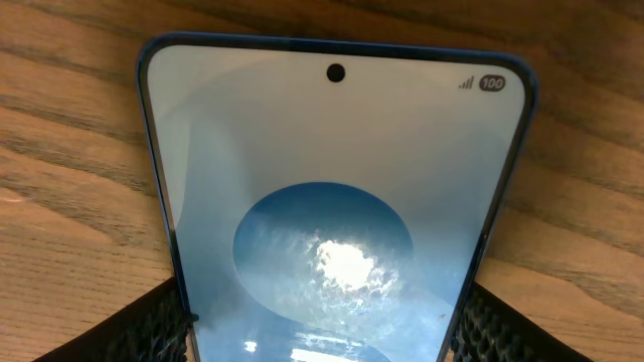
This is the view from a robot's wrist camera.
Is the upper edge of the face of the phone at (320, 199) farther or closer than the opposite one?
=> Closer
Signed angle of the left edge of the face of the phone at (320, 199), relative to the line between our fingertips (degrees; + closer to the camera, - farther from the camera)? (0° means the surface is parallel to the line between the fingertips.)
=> -2
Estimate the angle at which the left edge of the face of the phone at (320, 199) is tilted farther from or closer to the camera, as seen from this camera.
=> 3° farther from the camera
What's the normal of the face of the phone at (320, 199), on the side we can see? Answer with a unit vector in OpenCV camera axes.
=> x=-0.04, y=0.42, z=-0.91
